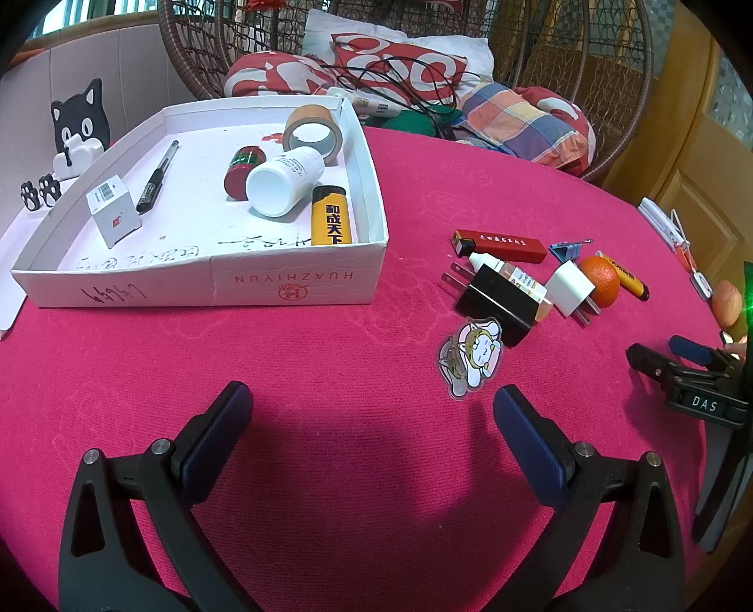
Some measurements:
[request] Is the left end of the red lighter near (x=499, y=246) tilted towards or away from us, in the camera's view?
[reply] Towards
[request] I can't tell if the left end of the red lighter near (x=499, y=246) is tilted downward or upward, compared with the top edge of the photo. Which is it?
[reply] Up
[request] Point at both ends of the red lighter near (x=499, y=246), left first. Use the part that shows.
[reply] (x=451, y=239) and (x=547, y=254)
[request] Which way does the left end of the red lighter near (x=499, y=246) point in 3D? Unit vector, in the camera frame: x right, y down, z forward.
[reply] x=-0.98, y=-0.02, z=-0.18
